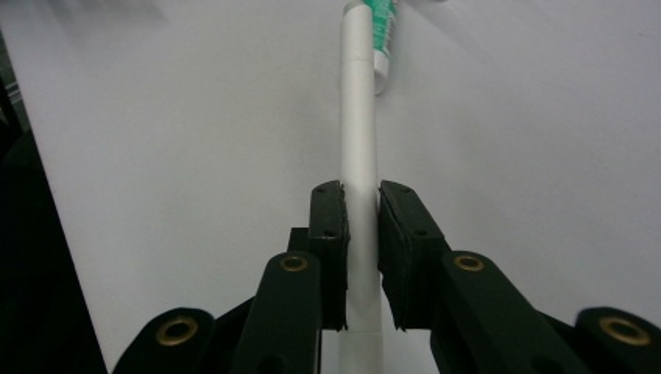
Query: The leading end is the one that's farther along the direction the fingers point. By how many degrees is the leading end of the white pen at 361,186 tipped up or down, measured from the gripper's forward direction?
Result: up by 60°
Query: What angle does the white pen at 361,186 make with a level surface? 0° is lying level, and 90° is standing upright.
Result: 11°
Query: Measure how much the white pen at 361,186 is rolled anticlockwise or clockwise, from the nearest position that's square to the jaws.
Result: anticlockwise by 1°
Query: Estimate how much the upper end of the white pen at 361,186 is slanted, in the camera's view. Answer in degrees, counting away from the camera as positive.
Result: 16
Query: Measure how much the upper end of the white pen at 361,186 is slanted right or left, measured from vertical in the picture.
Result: left by 2°
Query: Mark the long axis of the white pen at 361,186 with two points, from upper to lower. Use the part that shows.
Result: 354,0 and 367,373
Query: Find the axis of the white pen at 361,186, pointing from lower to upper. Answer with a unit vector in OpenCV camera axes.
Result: x=-0.01, y=-0.98, z=0.22
